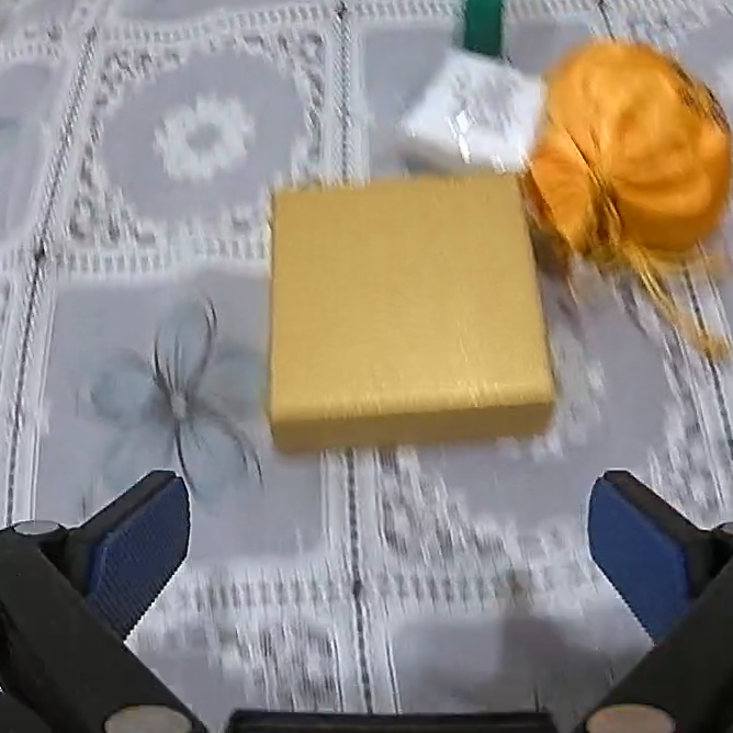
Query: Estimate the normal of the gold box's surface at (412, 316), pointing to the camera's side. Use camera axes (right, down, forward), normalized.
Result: x=-0.06, y=-0.41, z=-0.91
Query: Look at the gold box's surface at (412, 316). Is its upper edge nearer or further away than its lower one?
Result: Further away.
